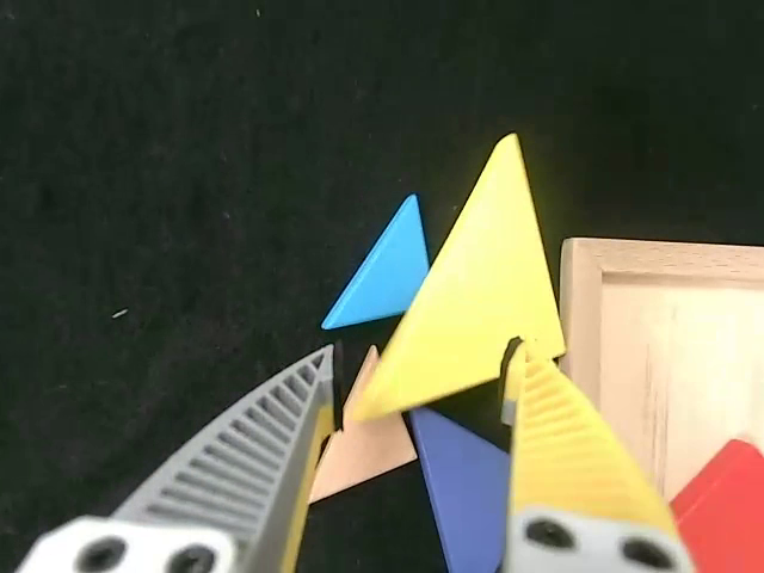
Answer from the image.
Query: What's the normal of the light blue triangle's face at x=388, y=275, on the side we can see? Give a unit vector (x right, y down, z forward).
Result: x=0.19, y=-0.07, z=-0.98
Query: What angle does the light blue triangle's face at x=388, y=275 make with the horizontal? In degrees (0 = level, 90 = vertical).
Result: 4°.
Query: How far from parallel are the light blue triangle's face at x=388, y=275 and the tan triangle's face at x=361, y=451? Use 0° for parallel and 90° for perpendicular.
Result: 2°.
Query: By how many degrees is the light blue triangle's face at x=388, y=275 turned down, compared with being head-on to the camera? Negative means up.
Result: -5
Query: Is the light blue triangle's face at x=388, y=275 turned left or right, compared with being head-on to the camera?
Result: Right.
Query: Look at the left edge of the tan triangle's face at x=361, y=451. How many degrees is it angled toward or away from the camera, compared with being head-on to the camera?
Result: 7° toward.
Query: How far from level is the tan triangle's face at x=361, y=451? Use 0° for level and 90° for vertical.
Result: 2°.
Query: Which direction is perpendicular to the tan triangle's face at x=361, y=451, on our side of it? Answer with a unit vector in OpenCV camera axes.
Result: x=0.16, y=-0.05, z=-0.99
